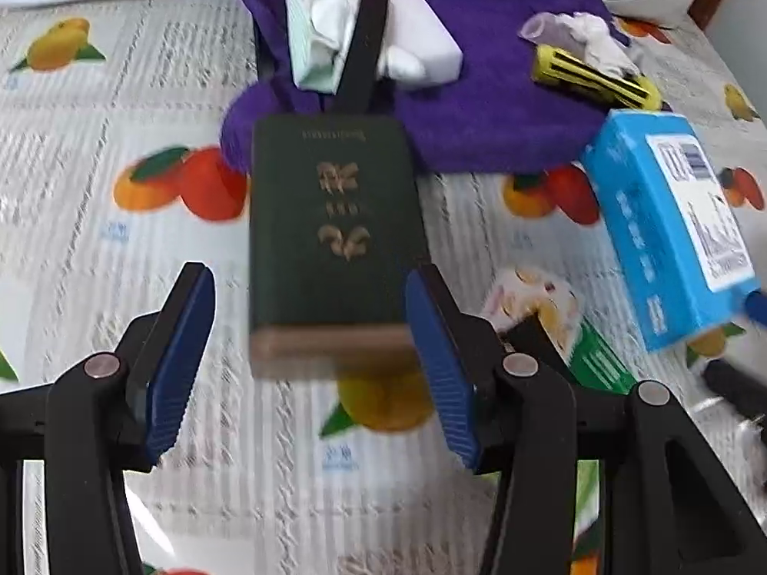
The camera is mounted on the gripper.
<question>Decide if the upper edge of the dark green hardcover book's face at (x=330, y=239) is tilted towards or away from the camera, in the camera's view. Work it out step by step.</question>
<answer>Normal (right, down, forward): (0.20, -0.35, -0.91)
Result: away</answer>
